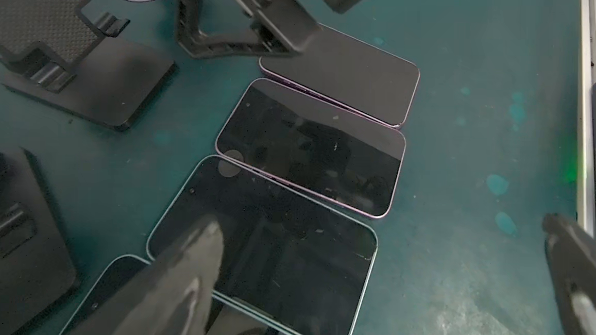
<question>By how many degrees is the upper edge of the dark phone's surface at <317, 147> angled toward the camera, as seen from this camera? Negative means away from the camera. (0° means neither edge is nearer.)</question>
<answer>-23</answer>
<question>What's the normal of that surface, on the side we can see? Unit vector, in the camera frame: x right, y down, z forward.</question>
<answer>[-0.04, -0.35, -0.94]</answer>
